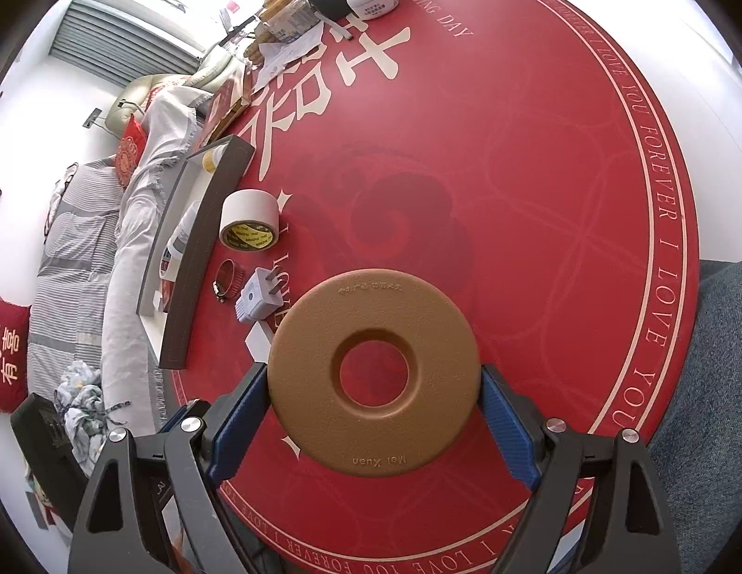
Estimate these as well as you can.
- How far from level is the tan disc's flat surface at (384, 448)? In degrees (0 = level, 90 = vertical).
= 31 degrees.
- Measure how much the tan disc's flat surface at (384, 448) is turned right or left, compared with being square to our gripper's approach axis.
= 0 degrees.
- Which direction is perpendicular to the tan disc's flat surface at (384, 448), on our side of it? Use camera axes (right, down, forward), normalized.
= (-0.01, -0.33, -0.94)
